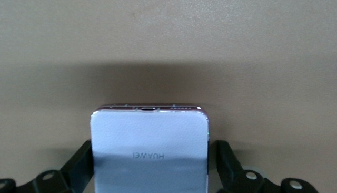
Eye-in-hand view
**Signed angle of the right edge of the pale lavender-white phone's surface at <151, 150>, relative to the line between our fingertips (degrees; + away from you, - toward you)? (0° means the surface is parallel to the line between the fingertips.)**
-1

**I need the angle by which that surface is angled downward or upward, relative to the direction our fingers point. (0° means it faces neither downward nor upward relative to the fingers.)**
1 deg down

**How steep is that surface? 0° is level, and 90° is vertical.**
1 deg

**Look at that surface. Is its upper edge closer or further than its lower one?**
Closer

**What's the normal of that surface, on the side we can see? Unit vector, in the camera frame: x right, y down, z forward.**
(-0.03, 0.24, -0.97)

